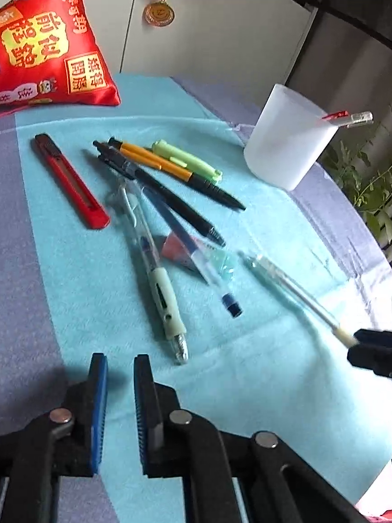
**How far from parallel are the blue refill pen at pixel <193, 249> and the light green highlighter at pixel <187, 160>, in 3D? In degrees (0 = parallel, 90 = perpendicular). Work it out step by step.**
Ends: upper <143, 186>; lower <238, 315>
Axis, lower to upper (right, down, forward): x=-0.54, y=-0.76, z=0.37
Other ends: right <221, 179>; left <152, 144>
Other axis, left to right: x=0.86, y=0.51, z=0.07
Result: 35°.

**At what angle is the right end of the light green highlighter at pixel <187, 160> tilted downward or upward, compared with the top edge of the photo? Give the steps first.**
Ends: right <221, 179>; left <152, 144>
Result: 27° downward.

